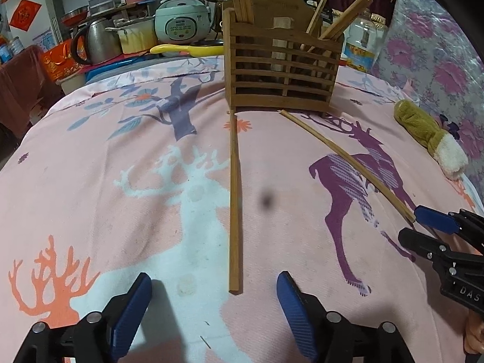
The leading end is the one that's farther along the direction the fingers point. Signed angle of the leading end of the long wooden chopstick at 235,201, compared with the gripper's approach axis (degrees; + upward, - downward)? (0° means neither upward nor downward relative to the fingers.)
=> 42
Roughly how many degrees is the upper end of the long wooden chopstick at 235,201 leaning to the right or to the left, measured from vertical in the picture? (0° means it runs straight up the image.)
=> 1° left
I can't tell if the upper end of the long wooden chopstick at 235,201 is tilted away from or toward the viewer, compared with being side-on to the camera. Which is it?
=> Away
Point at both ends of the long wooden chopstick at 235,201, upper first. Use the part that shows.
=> 232,109 and 235,293
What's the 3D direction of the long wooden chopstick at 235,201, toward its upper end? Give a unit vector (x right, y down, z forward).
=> (-0.03, -0.72, 0.69)
